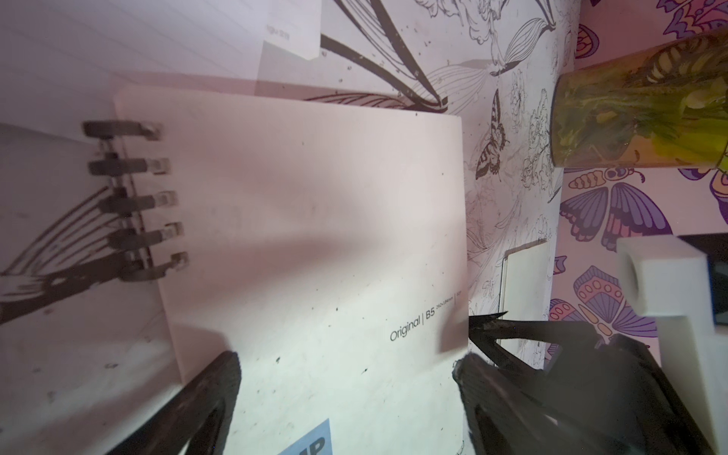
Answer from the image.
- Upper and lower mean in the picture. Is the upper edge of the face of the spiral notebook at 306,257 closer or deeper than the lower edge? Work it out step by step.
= Normal (right, down, forward): x=0.61, y=0.12, z=-0.79
Result: Closer.
